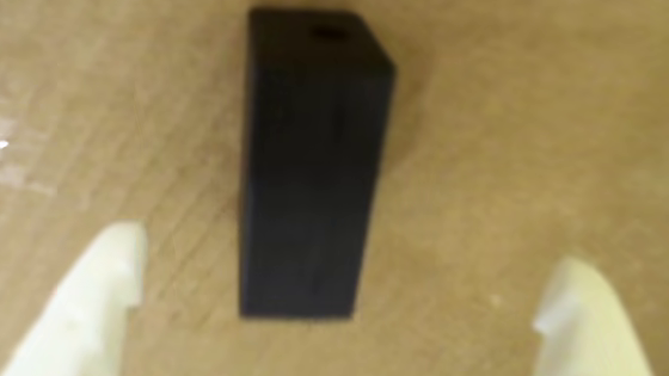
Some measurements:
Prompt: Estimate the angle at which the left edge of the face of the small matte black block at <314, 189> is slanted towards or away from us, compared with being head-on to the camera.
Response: towards by 9 deg

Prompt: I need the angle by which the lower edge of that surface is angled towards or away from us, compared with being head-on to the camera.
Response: away by 36 deg

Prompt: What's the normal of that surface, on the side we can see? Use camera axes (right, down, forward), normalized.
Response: [0.14, 0.58, -0.80]

